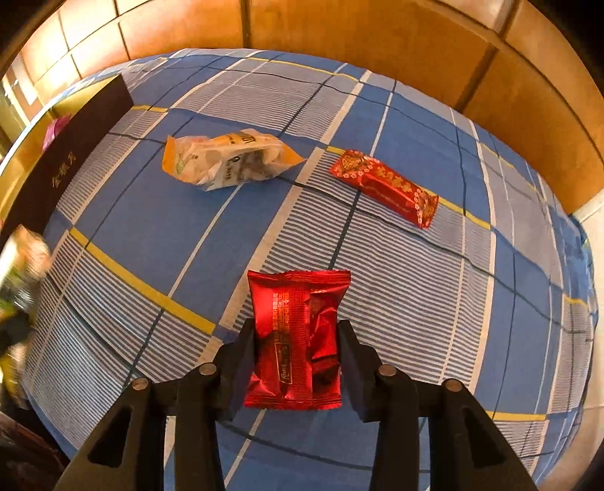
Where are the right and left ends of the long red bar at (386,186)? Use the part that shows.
(434,218) and (335,158)
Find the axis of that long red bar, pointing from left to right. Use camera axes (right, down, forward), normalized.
(0.84, 0.52, -0.18)
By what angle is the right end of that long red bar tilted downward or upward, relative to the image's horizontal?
Downward by 31°
